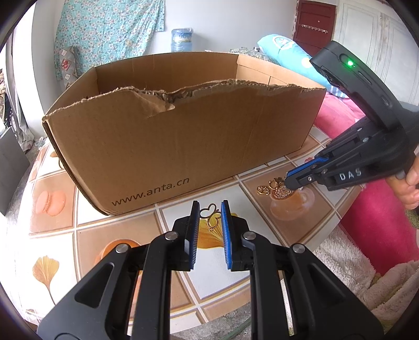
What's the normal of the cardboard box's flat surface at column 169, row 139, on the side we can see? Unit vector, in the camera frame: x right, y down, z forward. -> (0.46, 0.70, -0.55)
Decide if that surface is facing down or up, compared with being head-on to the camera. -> Down.
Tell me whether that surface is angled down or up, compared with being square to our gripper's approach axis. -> Down.
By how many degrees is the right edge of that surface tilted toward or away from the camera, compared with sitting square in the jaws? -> 27 degrees away.
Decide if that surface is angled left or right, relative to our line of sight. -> Right.
